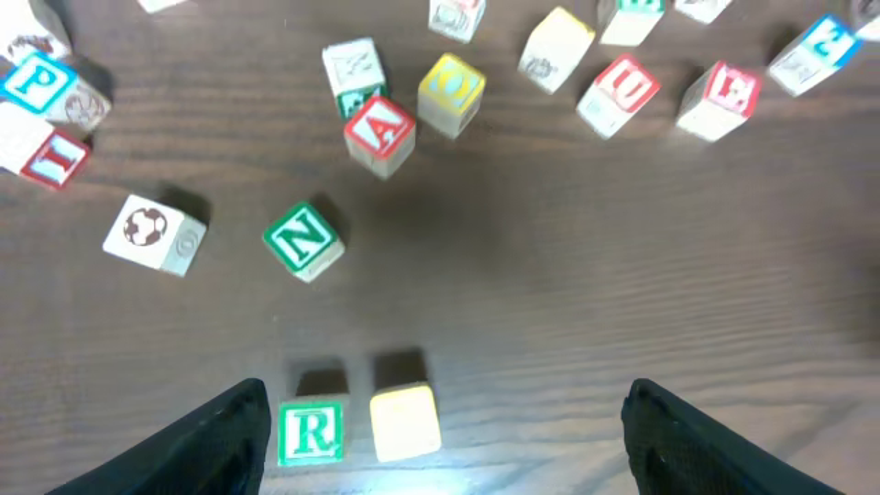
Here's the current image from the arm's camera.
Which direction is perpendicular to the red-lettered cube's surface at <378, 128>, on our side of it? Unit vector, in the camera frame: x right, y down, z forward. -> x=0.05, y=-0.17, z=-0.98
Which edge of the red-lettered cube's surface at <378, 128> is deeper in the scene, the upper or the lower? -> Upper
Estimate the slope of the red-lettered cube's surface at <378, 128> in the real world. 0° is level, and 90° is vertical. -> 3 degrees
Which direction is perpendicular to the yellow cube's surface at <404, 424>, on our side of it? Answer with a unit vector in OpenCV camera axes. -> x=0.09, y=-0.21, z=-0.97
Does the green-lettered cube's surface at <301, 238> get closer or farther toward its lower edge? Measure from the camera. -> Closer
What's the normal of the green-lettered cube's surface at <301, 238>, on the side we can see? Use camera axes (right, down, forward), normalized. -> x=0.07, y=-0.22, z=-0.97
